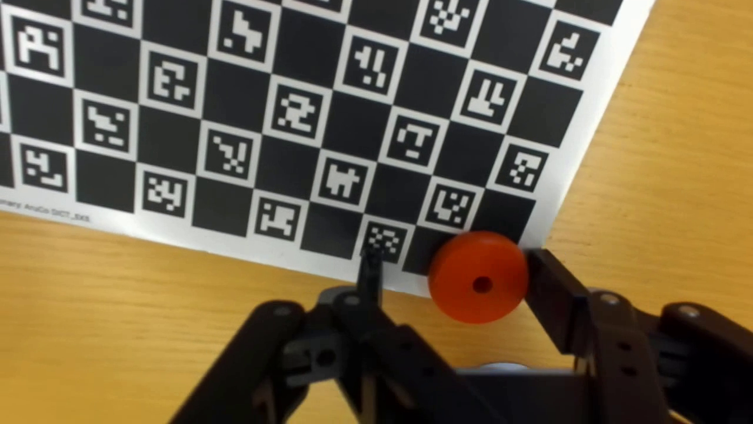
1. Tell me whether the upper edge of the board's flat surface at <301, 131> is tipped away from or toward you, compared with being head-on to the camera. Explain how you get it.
Normal (right, down, forward): (0.02, 0.40, -0.92)
Result: toward me
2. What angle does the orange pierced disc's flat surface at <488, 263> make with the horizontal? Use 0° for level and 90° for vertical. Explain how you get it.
Normal (right, down, forward): (0.04, 0.36, -0.93)
Up: (0.02, 0.41, -0.91)
Result: 3°
